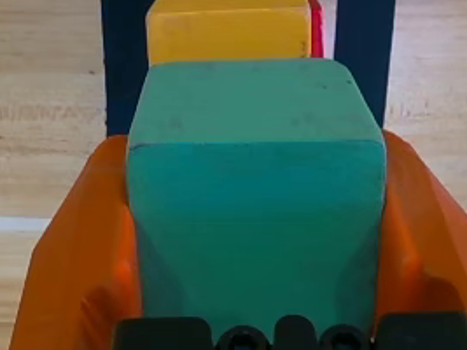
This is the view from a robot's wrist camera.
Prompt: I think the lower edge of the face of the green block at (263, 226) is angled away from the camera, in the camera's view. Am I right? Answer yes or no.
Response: Yes.

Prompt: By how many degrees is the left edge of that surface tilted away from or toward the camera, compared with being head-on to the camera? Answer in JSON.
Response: {"direction": "toward", "degrees": 4}

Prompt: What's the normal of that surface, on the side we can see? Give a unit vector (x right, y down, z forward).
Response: (0.02, 0.40, -0.92)

